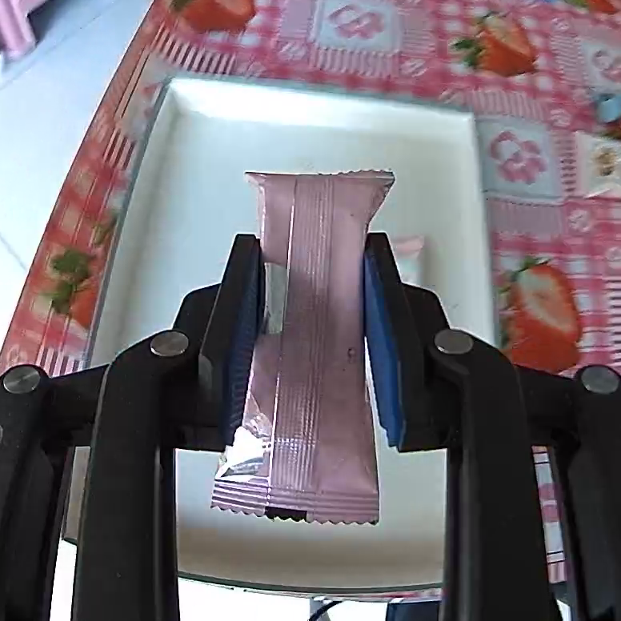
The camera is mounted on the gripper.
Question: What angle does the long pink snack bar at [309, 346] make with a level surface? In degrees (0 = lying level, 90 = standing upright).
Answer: 1 deg

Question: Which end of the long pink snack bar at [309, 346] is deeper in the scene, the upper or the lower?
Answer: the upper end

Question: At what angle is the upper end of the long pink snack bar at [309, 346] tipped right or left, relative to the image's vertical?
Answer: 3 deg right

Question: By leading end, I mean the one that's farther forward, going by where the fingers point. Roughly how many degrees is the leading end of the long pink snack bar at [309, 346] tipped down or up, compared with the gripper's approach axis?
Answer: 37 deg up

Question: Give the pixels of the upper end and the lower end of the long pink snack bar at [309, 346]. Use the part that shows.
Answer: [317, 169] and [301, 520]

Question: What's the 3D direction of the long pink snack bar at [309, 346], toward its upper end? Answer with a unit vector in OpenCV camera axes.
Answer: [0.04, -0.96, 0.28]

